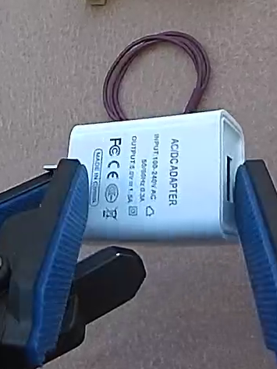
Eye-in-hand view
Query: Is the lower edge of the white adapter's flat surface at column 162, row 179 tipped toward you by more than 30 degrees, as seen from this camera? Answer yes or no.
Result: no
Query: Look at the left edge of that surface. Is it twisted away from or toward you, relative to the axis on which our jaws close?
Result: away
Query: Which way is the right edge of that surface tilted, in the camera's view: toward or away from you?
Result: toward
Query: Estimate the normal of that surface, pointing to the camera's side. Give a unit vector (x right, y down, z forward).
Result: x=-0.40, y=-0.21, z=-0.89
